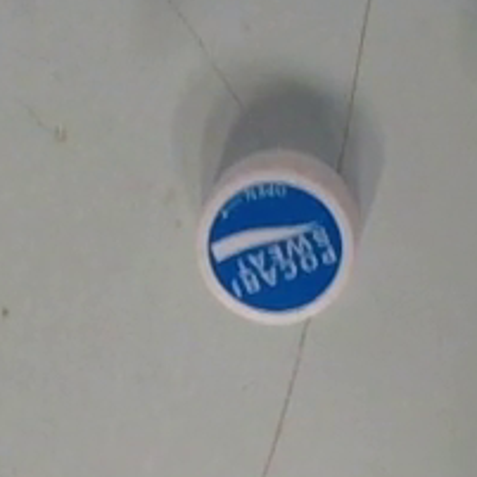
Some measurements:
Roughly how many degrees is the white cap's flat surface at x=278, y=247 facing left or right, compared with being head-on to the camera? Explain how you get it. Normal (right, down, forward): x=-0.11, y=0.23, z=-0.97
Result: 4° left
